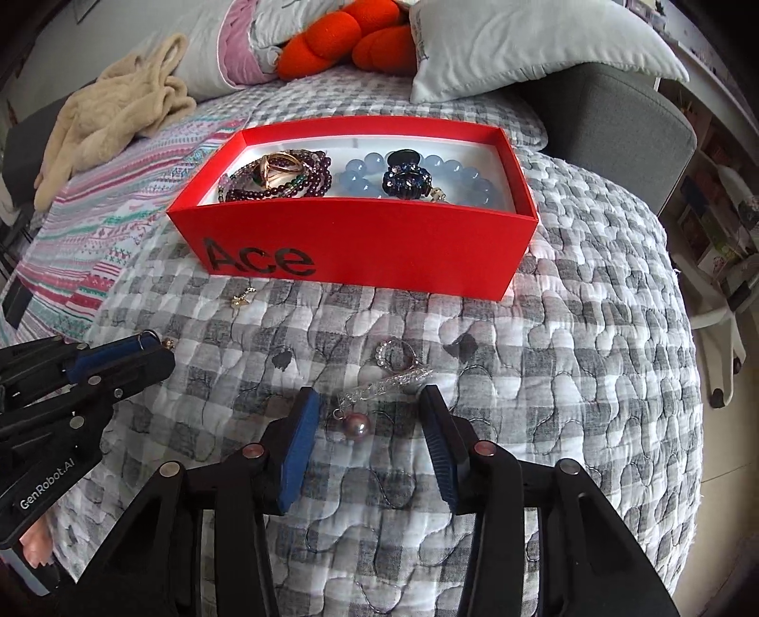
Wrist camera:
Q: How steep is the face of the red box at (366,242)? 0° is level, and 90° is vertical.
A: 89°
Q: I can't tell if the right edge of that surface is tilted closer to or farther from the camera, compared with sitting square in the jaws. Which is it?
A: closer
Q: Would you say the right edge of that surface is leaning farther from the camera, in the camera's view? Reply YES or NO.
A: NO
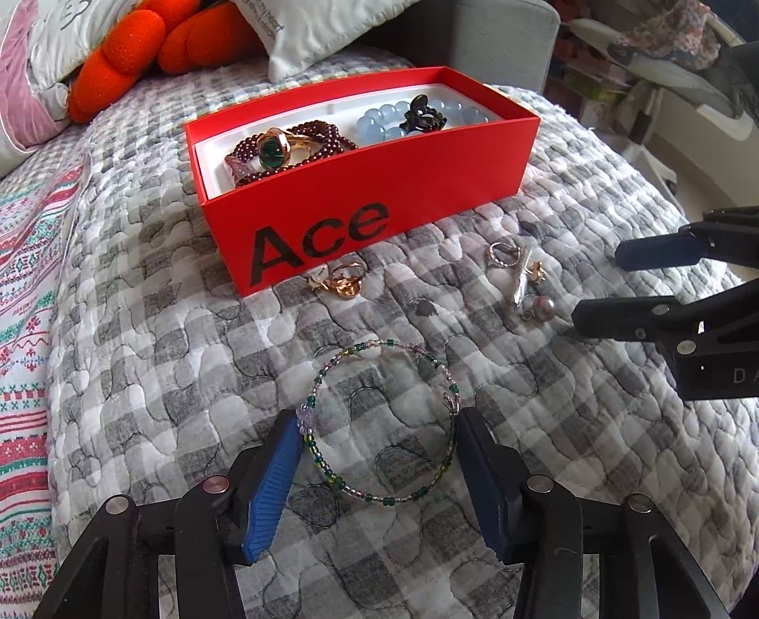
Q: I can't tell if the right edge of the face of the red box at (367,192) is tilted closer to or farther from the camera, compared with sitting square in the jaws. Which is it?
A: farther
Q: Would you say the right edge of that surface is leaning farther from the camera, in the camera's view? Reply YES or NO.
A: YES
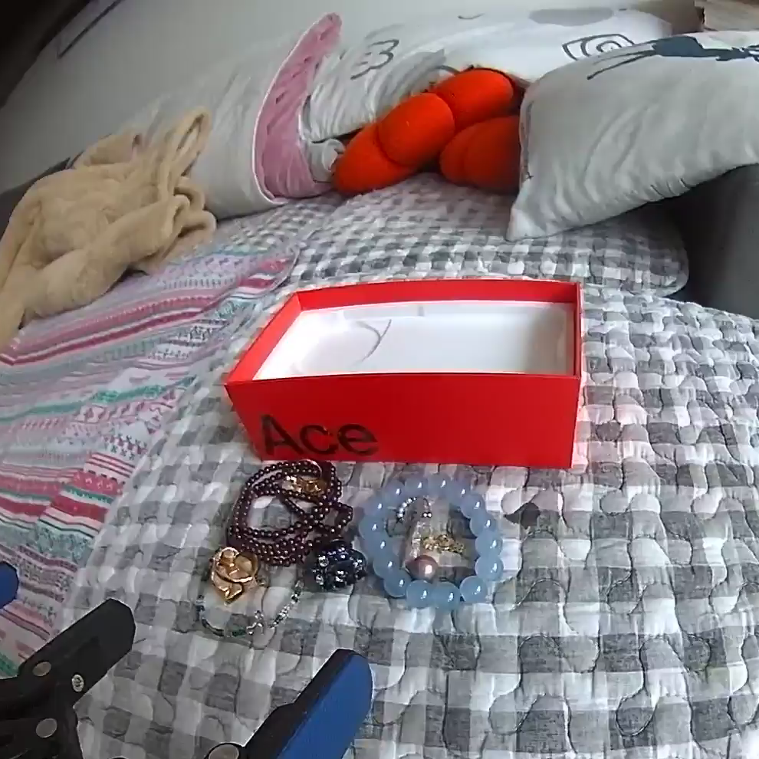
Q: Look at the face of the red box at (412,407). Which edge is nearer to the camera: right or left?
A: right
